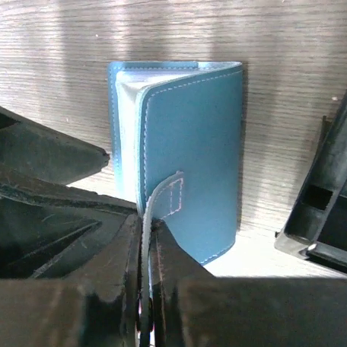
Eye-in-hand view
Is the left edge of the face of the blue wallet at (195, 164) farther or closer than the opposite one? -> Closer.
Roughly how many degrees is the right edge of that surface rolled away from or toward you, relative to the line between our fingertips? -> 44 deg away.
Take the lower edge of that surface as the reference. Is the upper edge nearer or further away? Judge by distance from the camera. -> Nearer.
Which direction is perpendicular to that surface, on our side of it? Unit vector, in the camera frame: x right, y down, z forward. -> [0.74, 0.27, -0.62]
